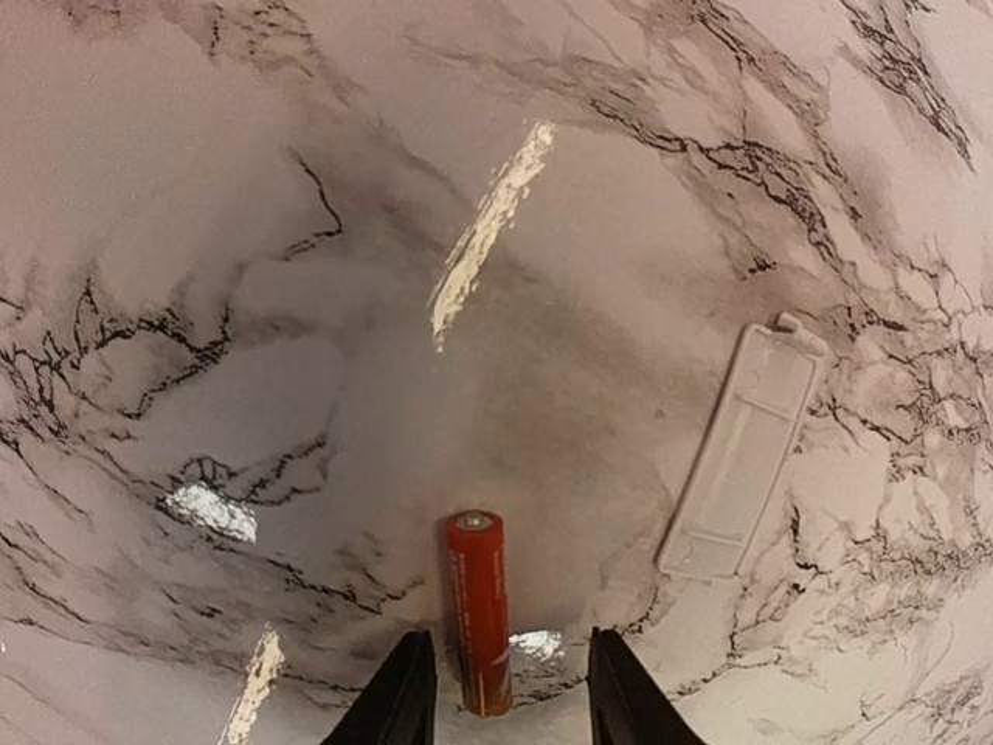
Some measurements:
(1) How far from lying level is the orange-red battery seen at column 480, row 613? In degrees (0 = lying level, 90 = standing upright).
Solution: 1 degree
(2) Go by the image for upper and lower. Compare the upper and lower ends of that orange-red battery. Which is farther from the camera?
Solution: lower
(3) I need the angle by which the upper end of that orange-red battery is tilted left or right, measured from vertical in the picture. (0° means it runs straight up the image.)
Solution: 3 degrees left
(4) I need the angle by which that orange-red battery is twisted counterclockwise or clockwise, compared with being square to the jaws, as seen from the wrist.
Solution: 0 degrees
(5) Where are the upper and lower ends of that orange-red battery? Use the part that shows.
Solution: column 474, row 511 and column 486, row 716
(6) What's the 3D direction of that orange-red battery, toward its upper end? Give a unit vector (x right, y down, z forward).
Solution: x=-0.03, y=-0.99, z=-0.15
